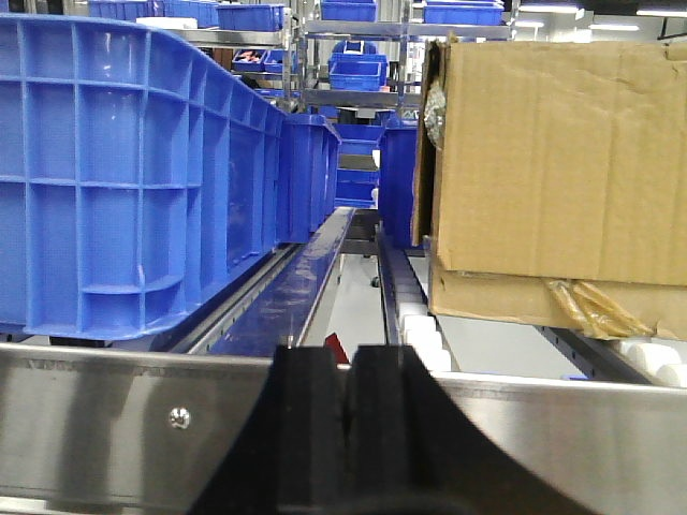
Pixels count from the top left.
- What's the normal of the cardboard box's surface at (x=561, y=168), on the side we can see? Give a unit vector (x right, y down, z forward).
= (-0.14, 0.13, -0.98)
